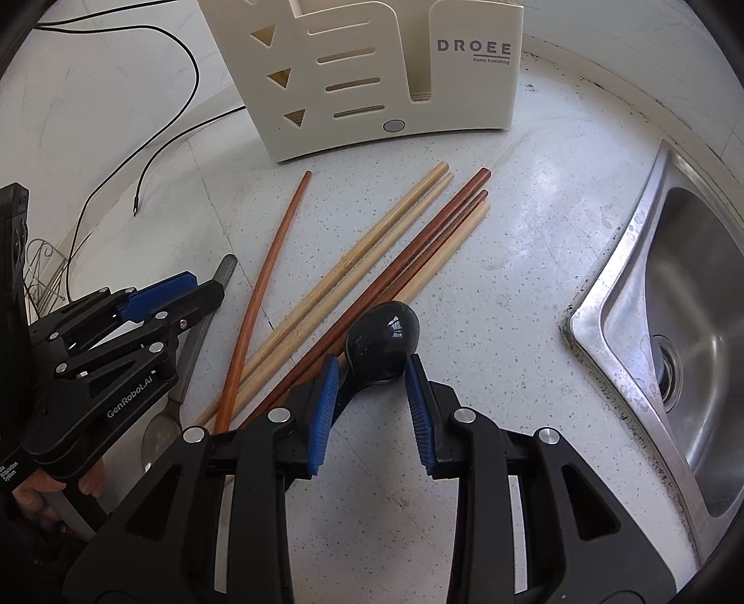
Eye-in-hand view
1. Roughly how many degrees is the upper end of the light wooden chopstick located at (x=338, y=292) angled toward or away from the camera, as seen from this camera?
Away from the camera by 14 degrees
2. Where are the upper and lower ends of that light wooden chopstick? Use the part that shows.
(x=453, y=175) and (x=229, y=412)
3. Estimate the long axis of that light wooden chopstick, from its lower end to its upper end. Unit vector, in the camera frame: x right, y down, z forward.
[0.65, -0.72, 0.22]
